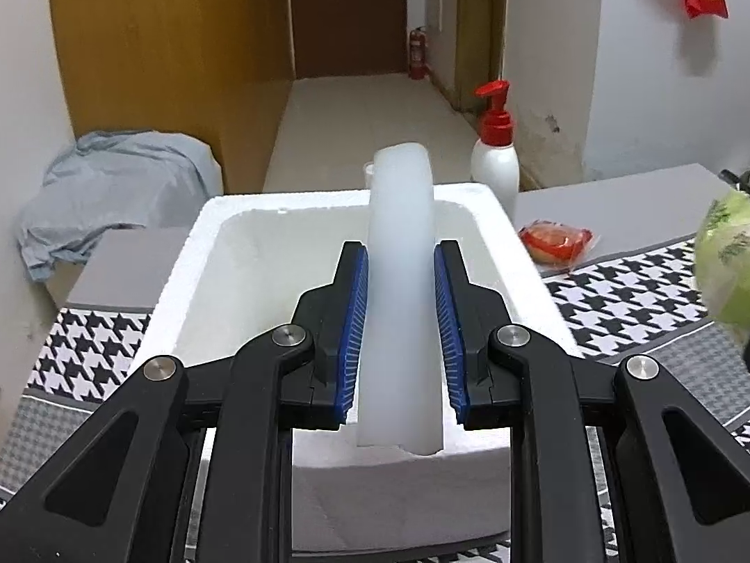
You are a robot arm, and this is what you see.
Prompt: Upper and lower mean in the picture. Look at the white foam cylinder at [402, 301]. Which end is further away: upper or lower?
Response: Upper

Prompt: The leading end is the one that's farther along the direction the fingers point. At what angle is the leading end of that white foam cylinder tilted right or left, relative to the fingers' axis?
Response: 0 deg

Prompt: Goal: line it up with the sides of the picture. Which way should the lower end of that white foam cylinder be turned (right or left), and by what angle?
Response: Turn it left by 1 deg

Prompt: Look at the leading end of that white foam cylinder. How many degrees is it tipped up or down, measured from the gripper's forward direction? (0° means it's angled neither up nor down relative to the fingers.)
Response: Up by 31 deg

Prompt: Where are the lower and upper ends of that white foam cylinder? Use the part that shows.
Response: [404, 456] and [399, 143]

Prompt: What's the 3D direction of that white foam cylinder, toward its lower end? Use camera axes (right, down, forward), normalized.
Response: [-0.02, 0.91, -0.42]

